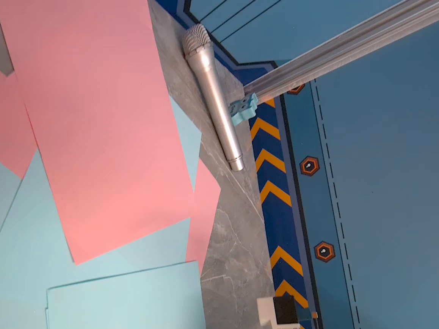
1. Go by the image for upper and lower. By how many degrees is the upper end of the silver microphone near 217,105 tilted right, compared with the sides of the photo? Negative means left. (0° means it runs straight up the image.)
-19
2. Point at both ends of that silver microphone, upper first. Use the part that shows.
190,27 and 239,170
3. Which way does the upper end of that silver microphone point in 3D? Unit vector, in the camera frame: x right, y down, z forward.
[-0.36, -0.89, -0.28]
